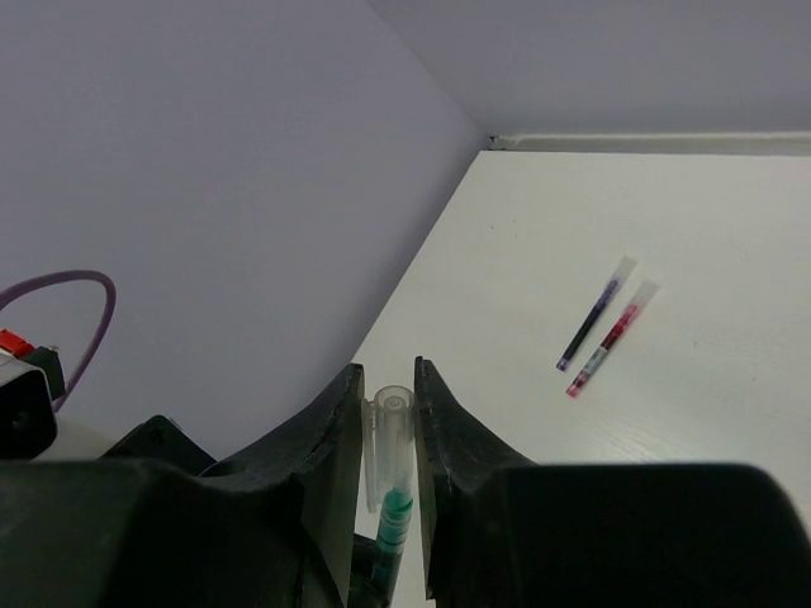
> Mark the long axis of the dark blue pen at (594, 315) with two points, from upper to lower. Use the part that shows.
(631, 258) and (558, 369)
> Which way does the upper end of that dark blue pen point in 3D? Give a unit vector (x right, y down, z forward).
(0.56, -0.83, 0.04)
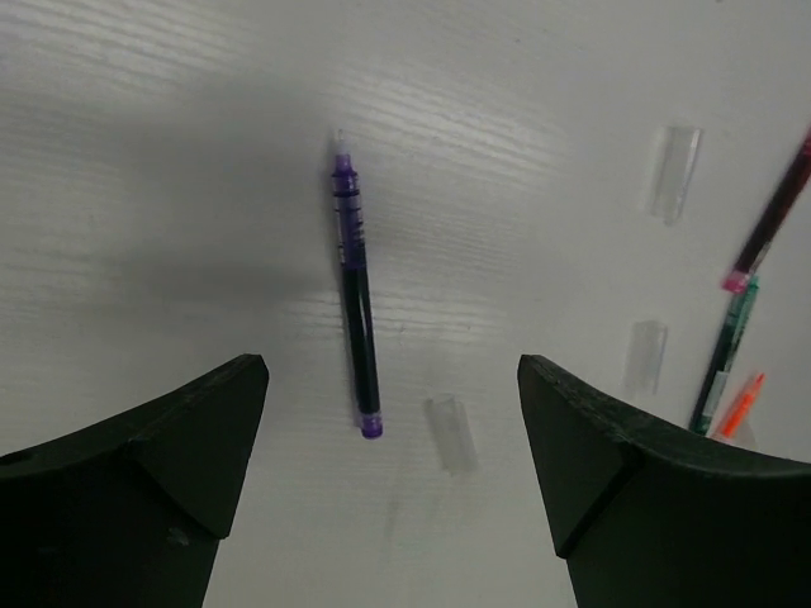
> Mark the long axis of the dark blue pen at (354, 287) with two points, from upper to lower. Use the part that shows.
(339, 131) and (369, 439)
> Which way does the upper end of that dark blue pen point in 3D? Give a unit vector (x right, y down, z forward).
(-0.06, -0.93, -0.36)
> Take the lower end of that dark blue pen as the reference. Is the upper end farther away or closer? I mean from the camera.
closer
